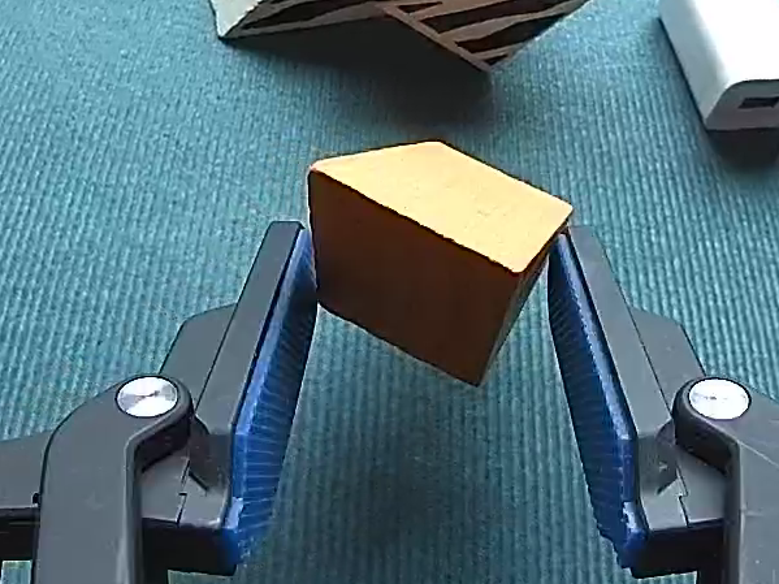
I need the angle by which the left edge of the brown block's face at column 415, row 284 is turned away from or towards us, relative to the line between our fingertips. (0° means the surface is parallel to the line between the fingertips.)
Away by 27 deg
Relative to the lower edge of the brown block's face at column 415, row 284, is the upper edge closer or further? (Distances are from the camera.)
Closer
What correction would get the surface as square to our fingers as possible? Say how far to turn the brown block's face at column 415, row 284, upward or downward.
Turn it up by 20 deg
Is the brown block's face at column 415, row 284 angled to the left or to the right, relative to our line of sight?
Left
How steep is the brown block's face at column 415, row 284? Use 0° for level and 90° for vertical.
83 deg
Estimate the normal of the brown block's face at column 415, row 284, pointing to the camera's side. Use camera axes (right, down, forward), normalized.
x=-0.48, y=0.71, z=-0.52
